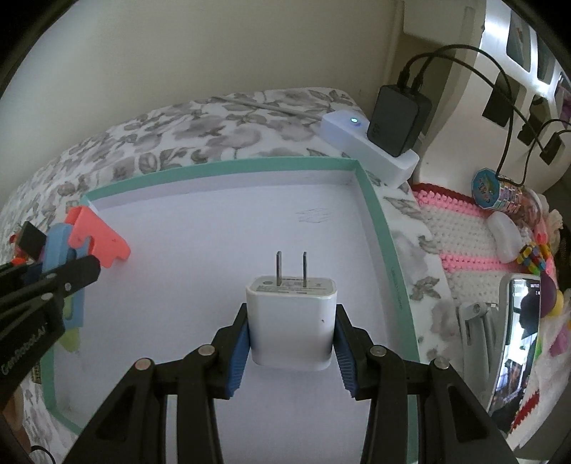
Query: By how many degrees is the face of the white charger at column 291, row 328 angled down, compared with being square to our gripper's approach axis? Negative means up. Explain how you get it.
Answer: Normal (right, down, forward): [-0.14, 0.09, -0.99]
Fingers: [0.02, -0.17, 0.99]
Result: -4
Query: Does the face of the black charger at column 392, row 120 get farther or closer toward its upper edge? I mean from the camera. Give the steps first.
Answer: Normal (right, down, forward): [-0.74, 0.58, -0.34]
Result: closer
